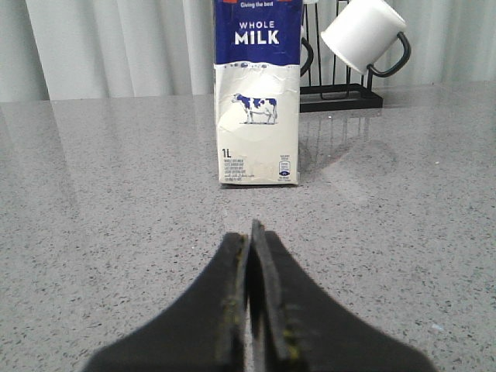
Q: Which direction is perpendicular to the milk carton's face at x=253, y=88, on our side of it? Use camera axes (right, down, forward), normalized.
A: [-0.09, 0.40, -0.91]
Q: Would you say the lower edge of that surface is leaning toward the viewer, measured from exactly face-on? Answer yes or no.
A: no
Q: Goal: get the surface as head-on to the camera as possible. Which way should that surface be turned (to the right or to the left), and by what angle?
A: turn it right by 4°
